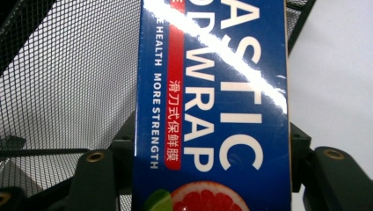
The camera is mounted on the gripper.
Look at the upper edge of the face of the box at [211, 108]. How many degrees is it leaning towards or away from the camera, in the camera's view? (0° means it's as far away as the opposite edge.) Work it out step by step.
Normal (right, down, forward): (-0.02, -0.10, -1.00)
Result: away from the camera by 5 degrees

